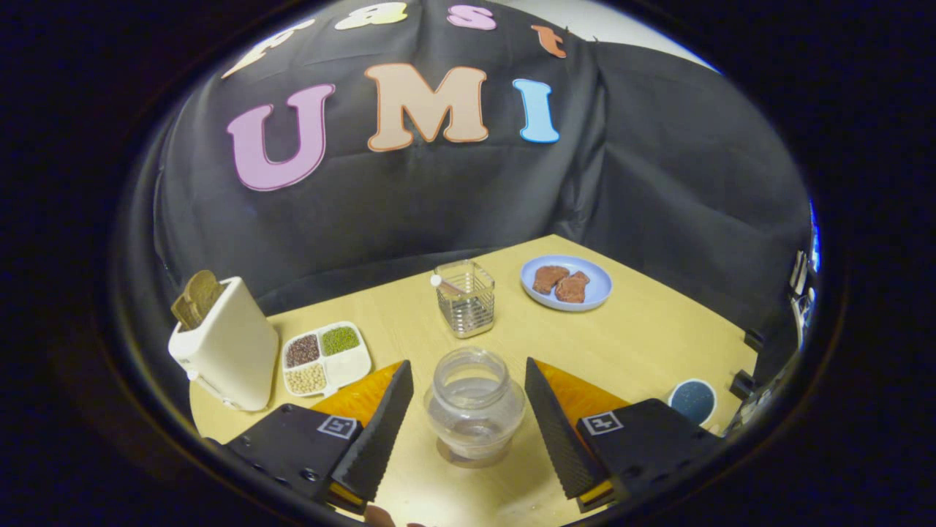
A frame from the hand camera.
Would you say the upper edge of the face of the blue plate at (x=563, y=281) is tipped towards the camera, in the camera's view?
No.
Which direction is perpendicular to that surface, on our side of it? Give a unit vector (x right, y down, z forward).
(0.02, -0.86, -0.52)
